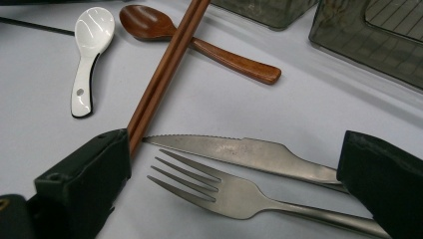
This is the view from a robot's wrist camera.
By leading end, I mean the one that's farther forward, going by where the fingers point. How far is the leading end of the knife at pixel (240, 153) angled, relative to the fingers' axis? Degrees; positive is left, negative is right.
71
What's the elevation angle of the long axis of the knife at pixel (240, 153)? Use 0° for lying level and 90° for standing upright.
1 degree.
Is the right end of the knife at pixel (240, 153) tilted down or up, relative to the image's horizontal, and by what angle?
Down by 12 degrees.
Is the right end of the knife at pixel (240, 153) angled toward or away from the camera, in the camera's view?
Toward the camera.
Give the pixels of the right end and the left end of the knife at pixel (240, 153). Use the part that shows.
(349, 176) and (144, 133)
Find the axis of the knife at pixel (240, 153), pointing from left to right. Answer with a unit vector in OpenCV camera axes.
[0.95, 0.16, -0.28]
